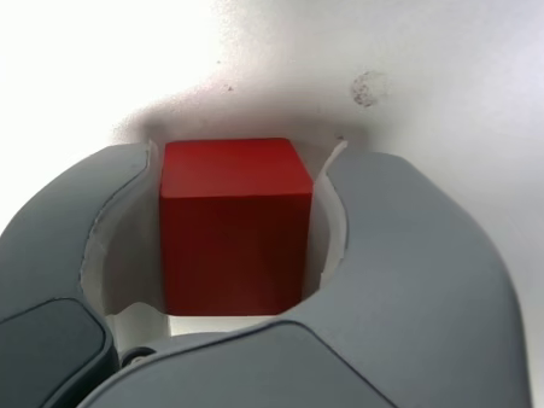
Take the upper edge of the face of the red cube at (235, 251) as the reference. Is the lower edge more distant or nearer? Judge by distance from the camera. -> more distant
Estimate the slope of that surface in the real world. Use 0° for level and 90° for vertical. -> 4 degrees
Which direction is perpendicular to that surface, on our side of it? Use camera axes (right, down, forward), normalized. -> (0.14, 0.42, -0.90)
